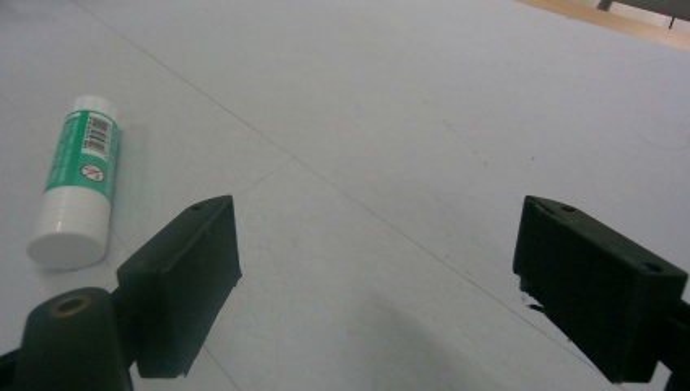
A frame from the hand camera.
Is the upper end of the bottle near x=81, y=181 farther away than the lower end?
yes

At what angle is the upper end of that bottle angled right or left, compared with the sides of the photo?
12 degrees right

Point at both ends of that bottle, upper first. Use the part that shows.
x=100, y=97 and x=62, y=268

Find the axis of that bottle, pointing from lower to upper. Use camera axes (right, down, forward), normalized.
(-0.29, -0.75, 0.60)

